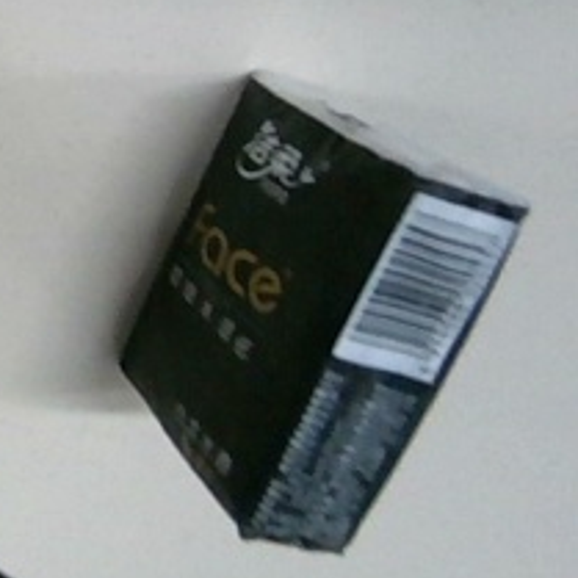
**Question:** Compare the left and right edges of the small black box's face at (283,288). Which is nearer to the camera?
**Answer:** Right.

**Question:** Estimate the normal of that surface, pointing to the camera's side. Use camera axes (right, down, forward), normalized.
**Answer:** [-0.74, -0.15, -0.65]

